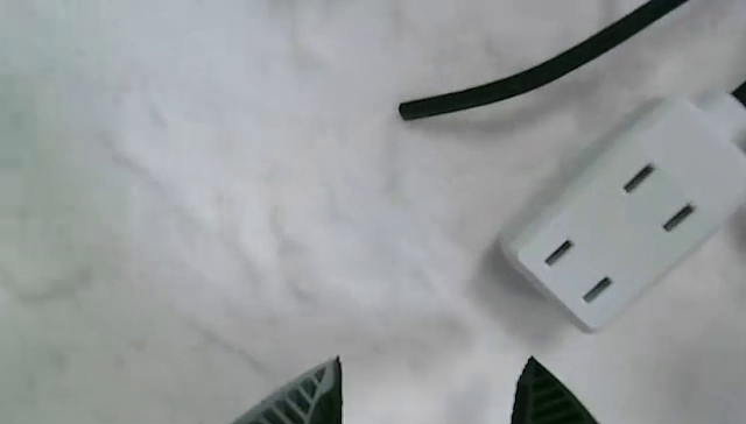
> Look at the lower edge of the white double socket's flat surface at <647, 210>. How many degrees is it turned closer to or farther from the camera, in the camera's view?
6° farther
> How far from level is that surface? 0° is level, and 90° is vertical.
6°
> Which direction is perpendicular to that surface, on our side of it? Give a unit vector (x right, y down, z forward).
[-0.14, 0.09, -0.99]
